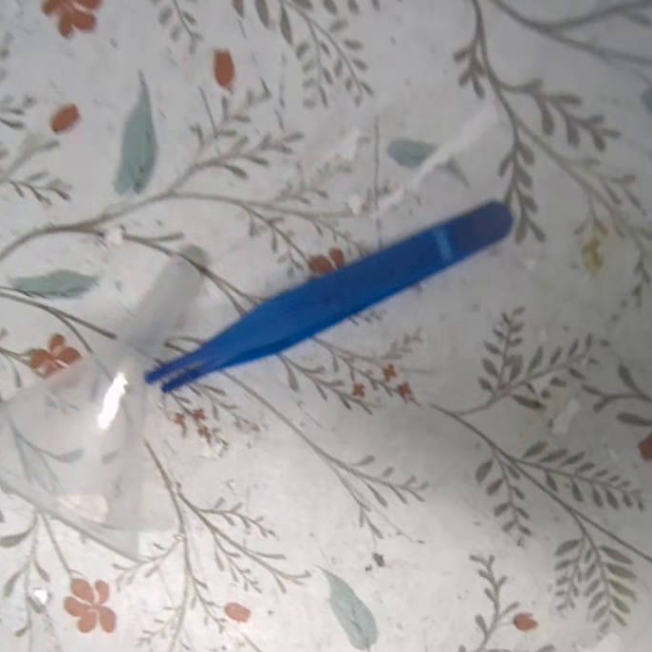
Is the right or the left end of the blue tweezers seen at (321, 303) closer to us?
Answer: the left end
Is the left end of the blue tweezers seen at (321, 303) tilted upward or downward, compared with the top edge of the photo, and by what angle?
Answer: 26 deg downward
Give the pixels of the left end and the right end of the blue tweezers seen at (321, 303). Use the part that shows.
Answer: (150, 387) and (509, 211)
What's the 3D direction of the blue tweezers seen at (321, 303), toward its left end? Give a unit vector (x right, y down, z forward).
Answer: (-0.90, 0.40, -0.18)
